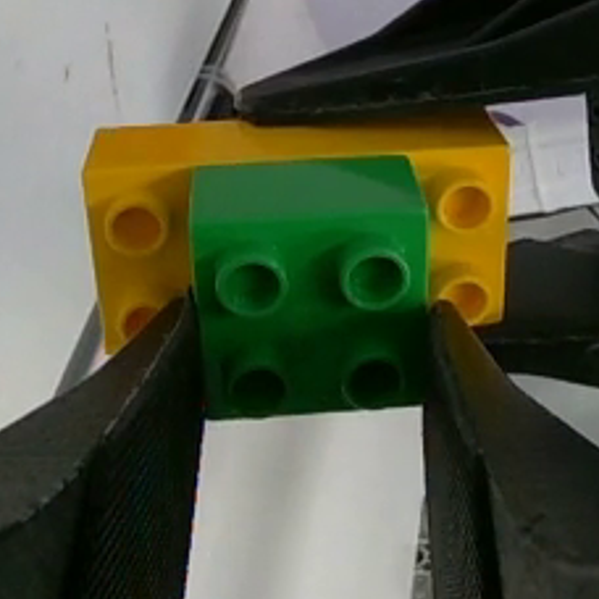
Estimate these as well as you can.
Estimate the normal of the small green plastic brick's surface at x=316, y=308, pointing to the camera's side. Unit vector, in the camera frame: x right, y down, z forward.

(0.06, 0.39, -0.92)

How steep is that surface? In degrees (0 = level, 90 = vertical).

68°

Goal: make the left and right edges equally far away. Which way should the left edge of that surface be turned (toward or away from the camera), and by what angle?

Turn it 5° away from the camera

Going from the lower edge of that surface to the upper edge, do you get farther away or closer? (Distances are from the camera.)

Closer

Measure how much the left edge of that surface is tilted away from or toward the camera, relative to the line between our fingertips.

7° toward the camera

